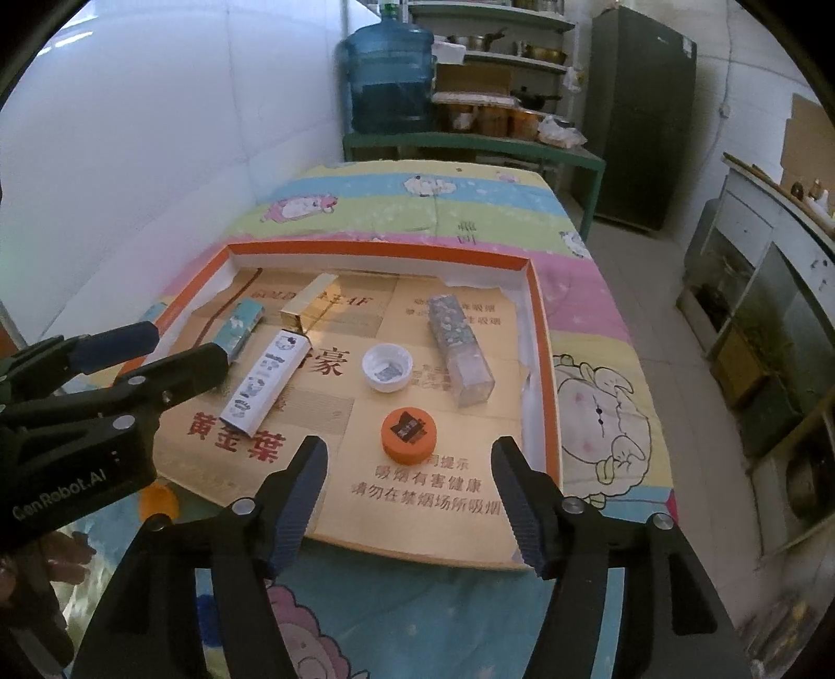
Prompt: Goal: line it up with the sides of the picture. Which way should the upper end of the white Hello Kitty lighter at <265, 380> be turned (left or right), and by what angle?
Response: turn it 32° left

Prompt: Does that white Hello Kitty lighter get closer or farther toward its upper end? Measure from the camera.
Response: farther

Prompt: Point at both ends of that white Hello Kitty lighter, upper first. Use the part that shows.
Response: <297, 330> and <235, 430>

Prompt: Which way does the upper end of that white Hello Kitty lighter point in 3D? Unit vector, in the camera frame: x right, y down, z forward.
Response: [0.30, -0.73, 0.62]

